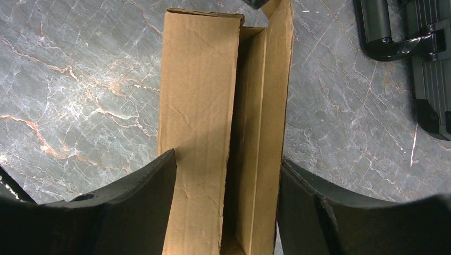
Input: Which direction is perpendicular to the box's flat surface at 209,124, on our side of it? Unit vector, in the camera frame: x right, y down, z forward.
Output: x=0.01, y=0.11, z=-0.99
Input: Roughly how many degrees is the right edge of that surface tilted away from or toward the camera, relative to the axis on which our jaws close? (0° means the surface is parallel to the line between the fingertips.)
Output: Away by 1 degree
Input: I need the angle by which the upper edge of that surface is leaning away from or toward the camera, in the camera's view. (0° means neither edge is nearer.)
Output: Toward by 6 degrees
